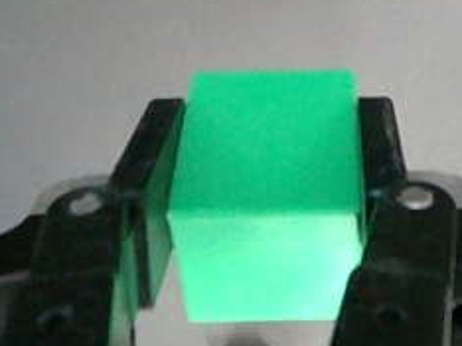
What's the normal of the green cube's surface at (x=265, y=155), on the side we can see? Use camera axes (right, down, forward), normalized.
[-0.17, -0.61, -0.77]
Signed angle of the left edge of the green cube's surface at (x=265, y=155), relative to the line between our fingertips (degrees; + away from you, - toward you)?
5
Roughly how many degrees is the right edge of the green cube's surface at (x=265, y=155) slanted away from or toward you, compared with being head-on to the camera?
toward me by 10°
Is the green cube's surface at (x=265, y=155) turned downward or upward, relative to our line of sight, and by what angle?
upward by 39°
